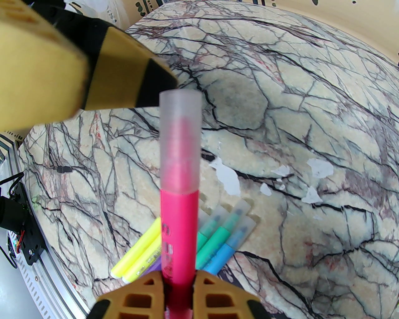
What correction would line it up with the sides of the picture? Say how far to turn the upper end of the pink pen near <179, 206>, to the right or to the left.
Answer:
0°.
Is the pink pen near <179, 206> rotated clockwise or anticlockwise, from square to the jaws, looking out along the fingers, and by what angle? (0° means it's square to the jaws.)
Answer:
1° clockwise.
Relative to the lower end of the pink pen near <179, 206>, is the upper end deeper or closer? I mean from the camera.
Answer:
Closer.
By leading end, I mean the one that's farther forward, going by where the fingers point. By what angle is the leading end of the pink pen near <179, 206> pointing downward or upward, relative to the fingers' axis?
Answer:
69° upward.
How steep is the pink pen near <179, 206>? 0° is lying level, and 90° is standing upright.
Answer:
30°.
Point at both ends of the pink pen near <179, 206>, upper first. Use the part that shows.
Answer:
<180, 89> and <178, 318>
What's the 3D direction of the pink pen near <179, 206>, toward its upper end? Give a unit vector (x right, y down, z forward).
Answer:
(0.02, -1.00, -0.10)
